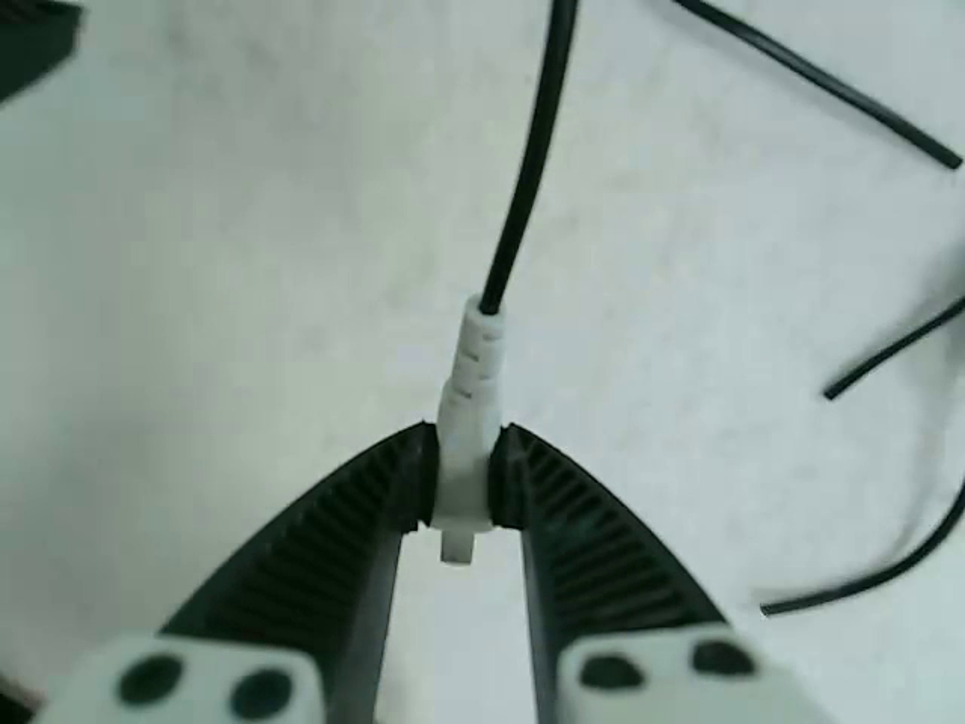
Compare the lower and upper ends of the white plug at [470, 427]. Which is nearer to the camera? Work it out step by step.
Ends: upper [486, 297]; lower [453, 563]
Axis, lower to upper (right, down, forward): [0.11, -0.88, -0.46]
Result: upper
